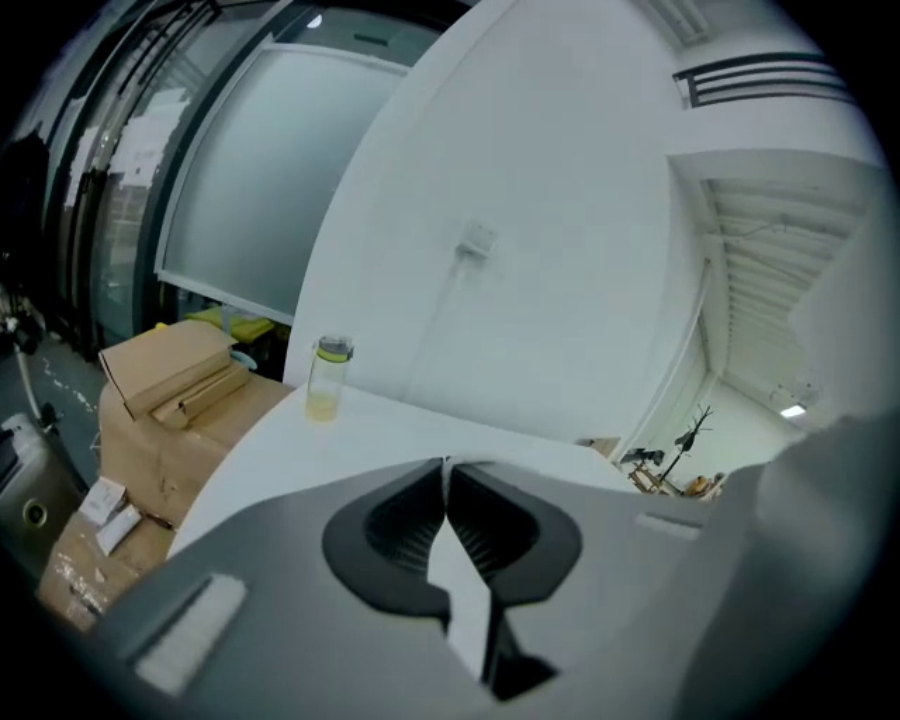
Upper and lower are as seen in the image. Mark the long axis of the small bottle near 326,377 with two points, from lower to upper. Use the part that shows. 317,421 and 337,335
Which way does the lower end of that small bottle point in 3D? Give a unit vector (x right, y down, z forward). (-0.40, 0.89, 0.23)
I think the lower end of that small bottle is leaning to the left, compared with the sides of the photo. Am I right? yes
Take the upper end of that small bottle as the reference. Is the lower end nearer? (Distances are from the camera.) no
